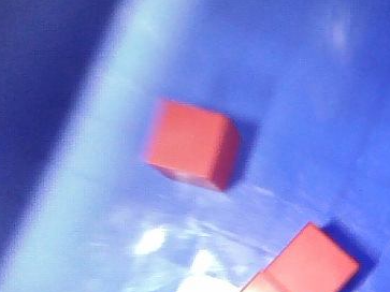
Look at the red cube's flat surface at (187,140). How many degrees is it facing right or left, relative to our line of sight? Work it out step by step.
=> Normal (right, down, forward): (-0.28, -0.35, -0.90)
Result: 18 deg left
